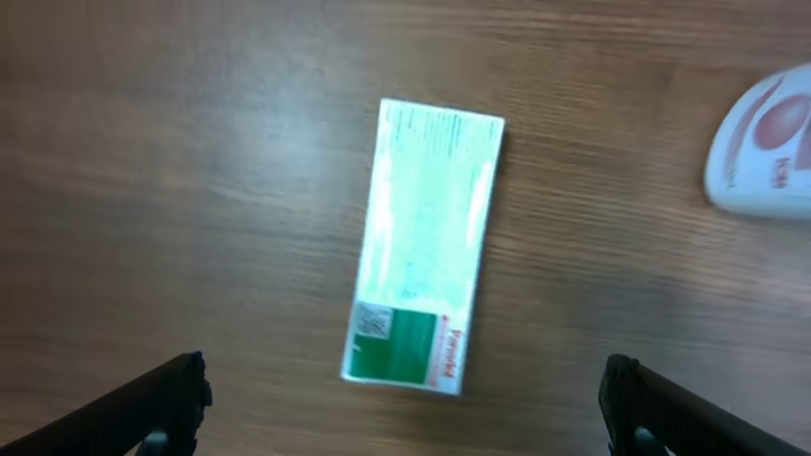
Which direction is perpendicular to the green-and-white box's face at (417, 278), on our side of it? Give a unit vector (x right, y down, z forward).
[0.00, 0.03, -1.00]
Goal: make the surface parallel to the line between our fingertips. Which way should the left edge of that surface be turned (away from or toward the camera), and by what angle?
0 degrees
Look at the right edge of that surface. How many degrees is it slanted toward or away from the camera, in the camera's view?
away by 2 degrees
